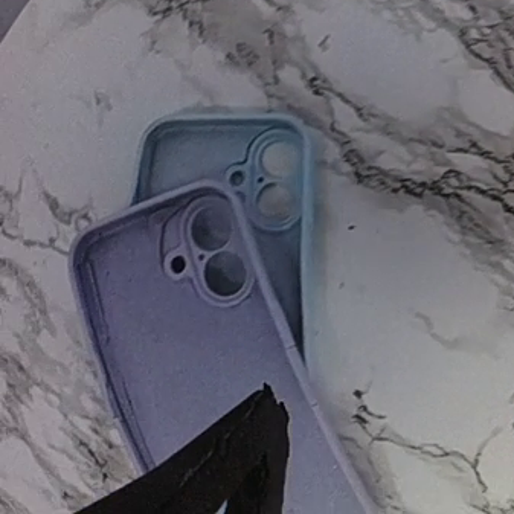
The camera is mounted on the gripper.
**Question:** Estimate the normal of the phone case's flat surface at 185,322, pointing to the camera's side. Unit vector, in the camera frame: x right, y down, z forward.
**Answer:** [-0.19, -0.11, -0.98]

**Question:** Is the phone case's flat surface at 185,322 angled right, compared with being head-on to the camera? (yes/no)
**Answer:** no

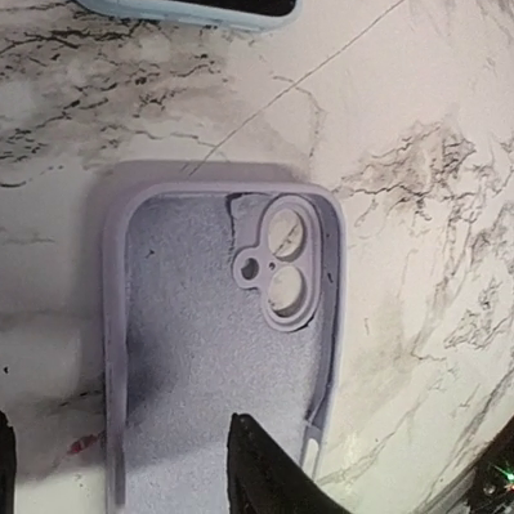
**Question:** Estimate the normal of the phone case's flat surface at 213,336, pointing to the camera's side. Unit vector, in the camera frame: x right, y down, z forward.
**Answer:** [0.59, 0.13, -0.80]

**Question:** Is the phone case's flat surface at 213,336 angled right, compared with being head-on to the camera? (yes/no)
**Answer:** yes

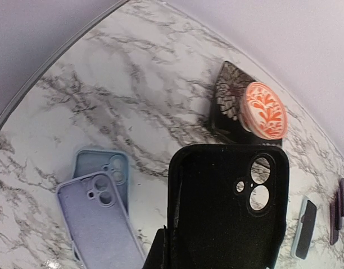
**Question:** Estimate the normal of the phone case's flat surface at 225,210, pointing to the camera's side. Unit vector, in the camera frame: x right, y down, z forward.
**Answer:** [0.12, -0.05, -0.99]

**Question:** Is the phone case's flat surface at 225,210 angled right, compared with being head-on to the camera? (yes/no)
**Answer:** yes

